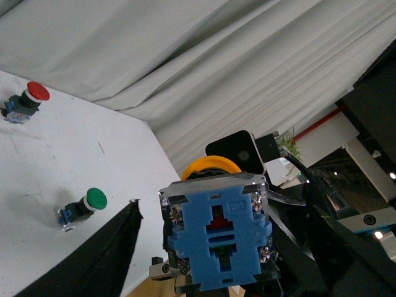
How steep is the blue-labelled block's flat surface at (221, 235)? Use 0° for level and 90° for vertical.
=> 79°
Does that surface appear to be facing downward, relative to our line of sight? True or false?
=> True
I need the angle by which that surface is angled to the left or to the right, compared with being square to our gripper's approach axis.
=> To the right by 2°
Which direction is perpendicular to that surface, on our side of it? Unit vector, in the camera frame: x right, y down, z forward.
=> (0.04, 0.10, -0.99)
